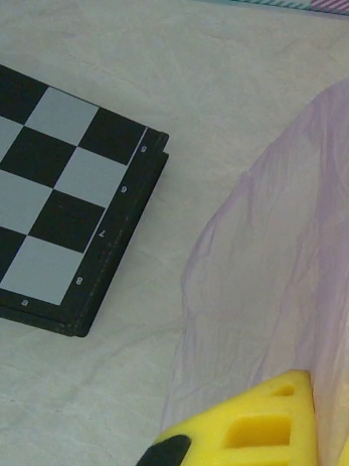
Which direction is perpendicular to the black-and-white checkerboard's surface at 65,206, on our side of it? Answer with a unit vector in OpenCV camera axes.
[0.02, -0.25, -0.97]
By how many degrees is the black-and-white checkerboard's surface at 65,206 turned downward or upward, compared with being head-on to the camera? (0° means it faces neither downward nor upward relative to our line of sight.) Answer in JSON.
{"direction": "up", "degrees": 18}
